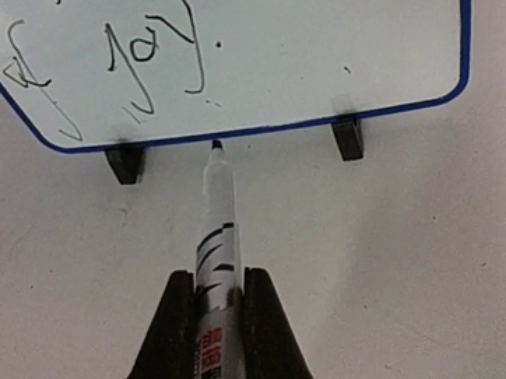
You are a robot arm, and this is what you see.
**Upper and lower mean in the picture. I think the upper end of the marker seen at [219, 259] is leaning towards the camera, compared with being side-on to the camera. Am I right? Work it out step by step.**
Ends: upper [220, 140]; lower [219, 378]
Axis, lower to upper (right, down, forward): x=-0.06, y=-0.56, z=0.82
Result: Nope

